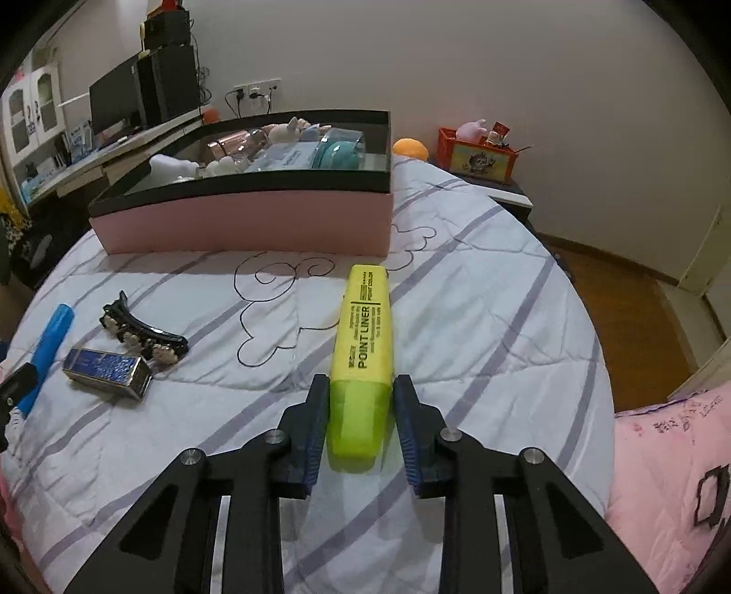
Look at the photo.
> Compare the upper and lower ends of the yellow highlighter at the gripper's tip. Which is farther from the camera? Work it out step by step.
Ends: upper (x=368, y=265); lower (x=355, y=459)
Axis, lower to upper (right, down, forward): [0.05, -0.70, 0.71]
Result: upper
